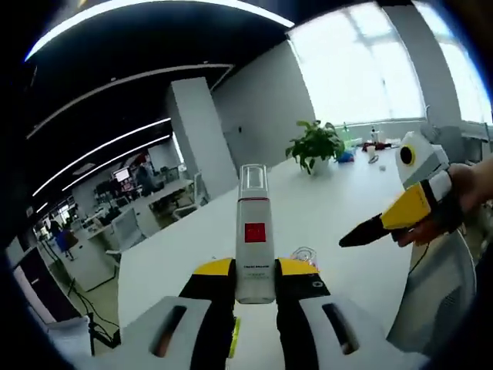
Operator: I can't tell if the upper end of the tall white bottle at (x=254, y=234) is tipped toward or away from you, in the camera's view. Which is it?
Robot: Away.
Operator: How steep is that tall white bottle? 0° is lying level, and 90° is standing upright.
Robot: 33 degrees.
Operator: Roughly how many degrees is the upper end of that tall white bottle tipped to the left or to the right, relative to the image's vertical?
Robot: 0 degrees.
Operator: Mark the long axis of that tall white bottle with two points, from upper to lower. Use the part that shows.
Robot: (x=254, y=164) and (x=254, y=303)
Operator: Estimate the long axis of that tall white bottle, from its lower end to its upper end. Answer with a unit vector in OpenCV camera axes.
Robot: [0.03, -0.81, 0.59]
